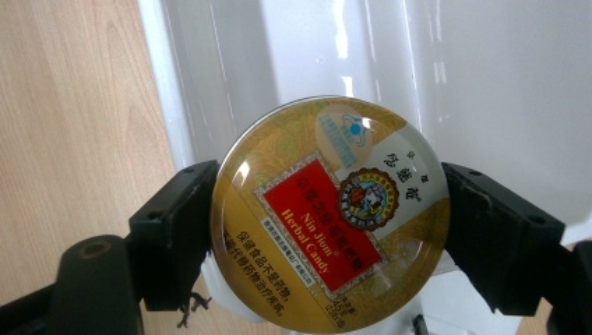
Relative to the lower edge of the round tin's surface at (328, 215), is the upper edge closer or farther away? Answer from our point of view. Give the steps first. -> Normal (right, down, forward): (0.06, 0.11, -0.99)
Result: closer
